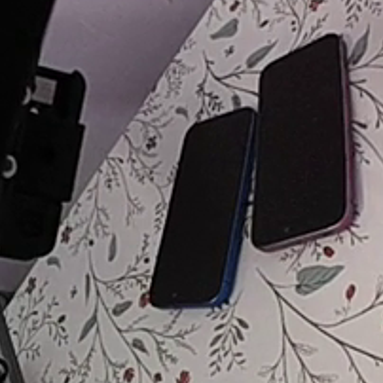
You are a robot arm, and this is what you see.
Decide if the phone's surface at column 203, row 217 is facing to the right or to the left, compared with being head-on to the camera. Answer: left
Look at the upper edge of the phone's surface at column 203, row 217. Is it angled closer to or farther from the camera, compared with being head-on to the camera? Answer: farther
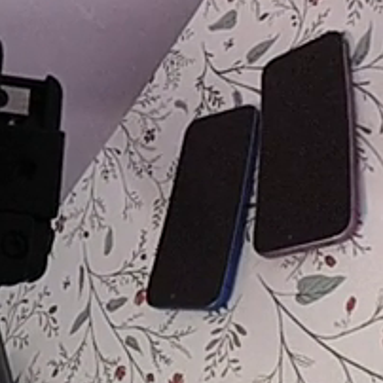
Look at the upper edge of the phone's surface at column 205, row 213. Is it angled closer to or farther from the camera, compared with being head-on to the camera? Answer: farther
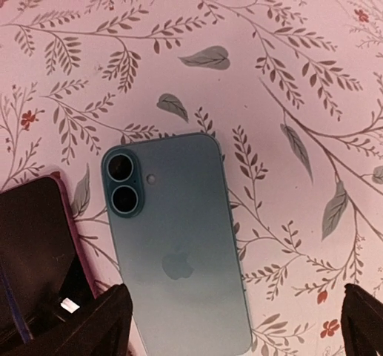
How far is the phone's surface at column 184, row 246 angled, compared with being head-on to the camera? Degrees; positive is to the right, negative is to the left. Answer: -4
